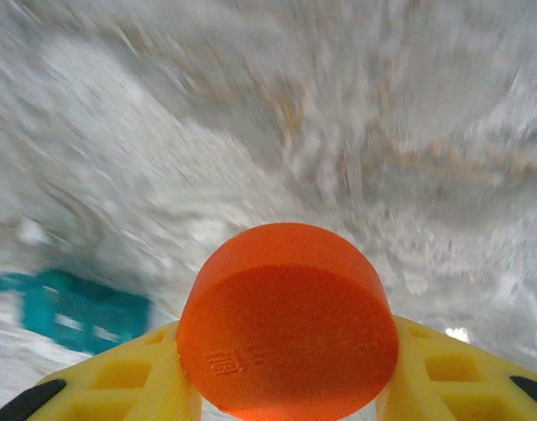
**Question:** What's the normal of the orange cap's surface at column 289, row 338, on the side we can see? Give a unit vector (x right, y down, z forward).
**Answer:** x=-0.03, y=0.36, z=-0.93

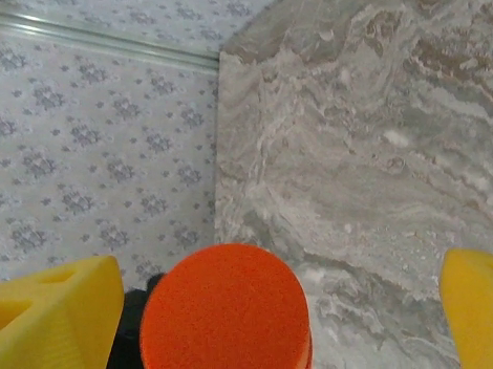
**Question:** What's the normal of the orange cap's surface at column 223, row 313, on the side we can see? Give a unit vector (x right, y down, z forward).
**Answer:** x=-0.06, y=-0.54, z=-0.84

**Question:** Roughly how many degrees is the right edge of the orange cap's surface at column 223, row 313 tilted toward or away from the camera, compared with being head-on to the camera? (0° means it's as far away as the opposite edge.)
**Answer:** 6 degrees toward

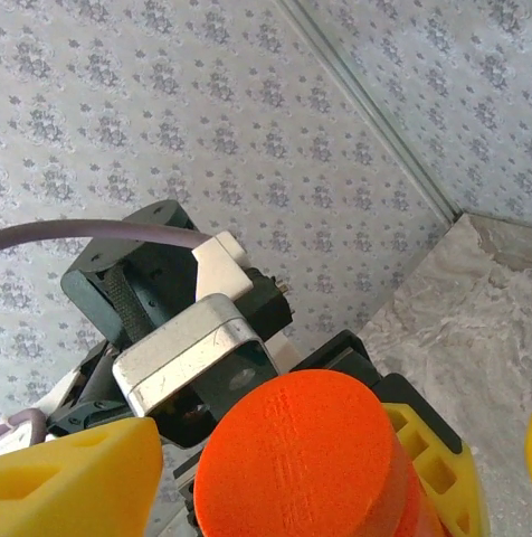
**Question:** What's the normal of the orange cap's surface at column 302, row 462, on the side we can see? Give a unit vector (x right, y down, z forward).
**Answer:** x=-0.36, y=-0.72, z=-0.60

